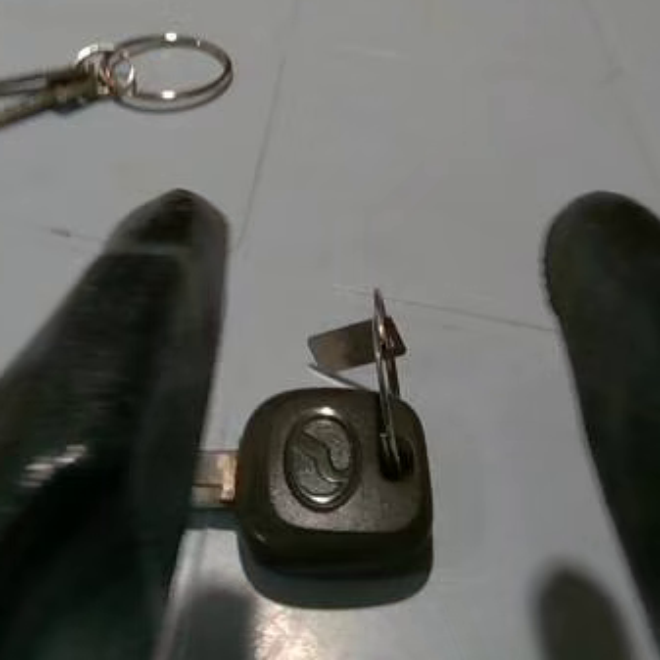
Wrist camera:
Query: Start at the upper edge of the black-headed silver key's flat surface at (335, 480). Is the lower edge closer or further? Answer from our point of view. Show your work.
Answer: Normal (right, down, forward): x=-0.02, y=-0.63, z=-0.78
Result: Closer.
